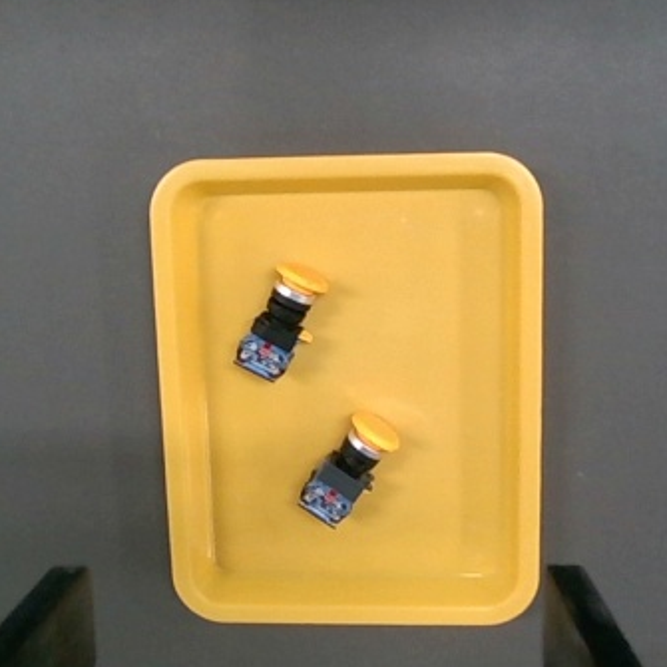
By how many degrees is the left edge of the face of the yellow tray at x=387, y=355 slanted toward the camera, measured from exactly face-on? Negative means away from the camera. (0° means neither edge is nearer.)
-2
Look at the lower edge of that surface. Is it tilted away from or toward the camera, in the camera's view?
Away
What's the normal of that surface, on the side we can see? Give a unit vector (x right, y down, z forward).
x=-0.10, y=0.15, z=-0.98
